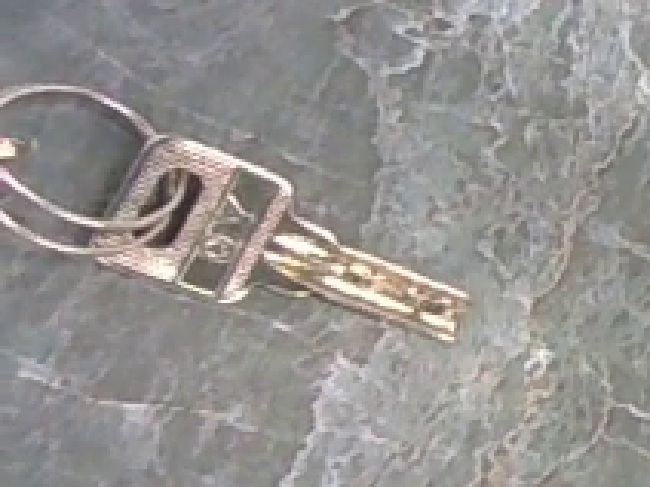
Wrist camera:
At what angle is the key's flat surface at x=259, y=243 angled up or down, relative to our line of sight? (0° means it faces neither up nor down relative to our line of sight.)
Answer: 3° down
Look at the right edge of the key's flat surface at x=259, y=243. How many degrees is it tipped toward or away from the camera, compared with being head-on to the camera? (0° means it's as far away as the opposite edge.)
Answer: 10° away
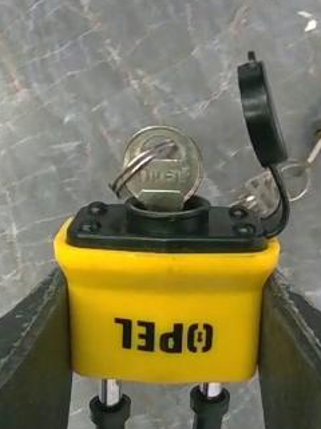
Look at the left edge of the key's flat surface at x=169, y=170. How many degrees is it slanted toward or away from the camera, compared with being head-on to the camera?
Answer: 1° away
